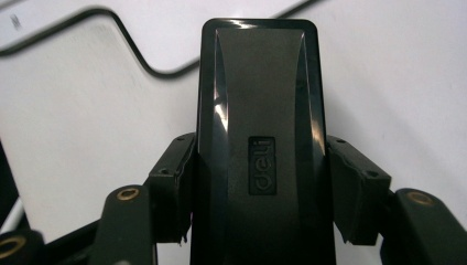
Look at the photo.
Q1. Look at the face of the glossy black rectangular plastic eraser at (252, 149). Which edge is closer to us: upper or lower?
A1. The lower edge

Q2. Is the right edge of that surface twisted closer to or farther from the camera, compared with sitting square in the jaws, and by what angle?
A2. 2 degrees closer to the camera

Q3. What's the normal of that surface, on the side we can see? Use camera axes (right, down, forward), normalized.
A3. (-0.02, -0.22, -0.98)

